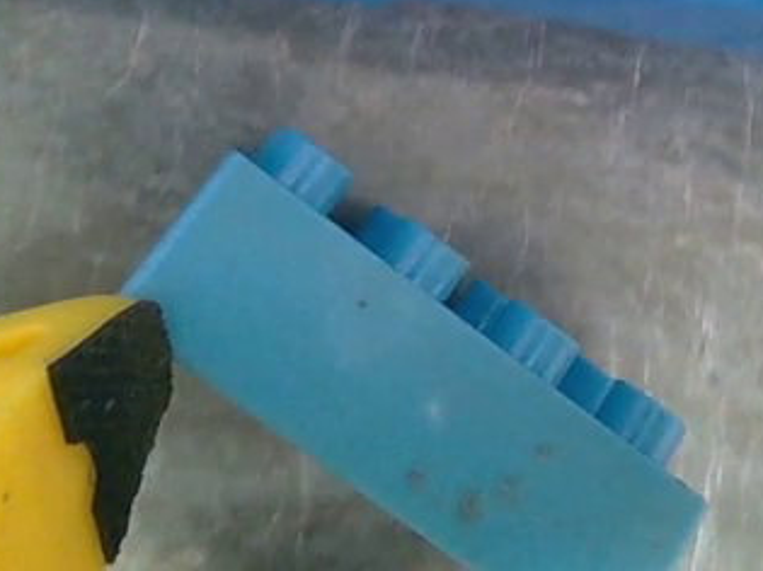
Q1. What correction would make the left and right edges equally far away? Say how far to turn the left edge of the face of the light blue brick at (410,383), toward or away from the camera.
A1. Turn it away from the camera by 3°

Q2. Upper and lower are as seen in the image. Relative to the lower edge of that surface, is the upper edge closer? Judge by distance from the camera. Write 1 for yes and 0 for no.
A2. 1

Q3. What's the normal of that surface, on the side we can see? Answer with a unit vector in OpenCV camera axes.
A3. x=0.03, y=0.25, z=-0.97

